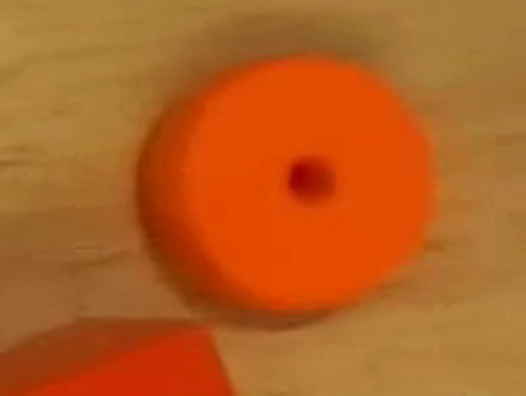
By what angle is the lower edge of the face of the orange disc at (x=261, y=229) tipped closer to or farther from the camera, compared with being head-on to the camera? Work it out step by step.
Normal (right, down, forward): [0.52, -0.04, -0.85]
Result: Closer by 2°
